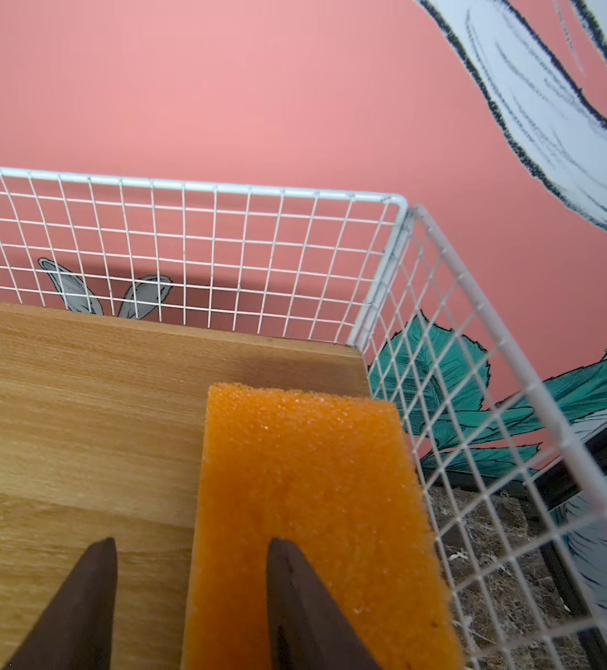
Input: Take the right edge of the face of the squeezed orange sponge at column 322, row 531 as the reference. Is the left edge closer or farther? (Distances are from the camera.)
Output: Closer
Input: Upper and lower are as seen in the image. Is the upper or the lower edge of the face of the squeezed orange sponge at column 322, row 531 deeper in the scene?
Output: Upper
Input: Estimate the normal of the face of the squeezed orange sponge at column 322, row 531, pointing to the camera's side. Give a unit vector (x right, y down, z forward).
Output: x=0.21, y=-0.72, z=-0.65
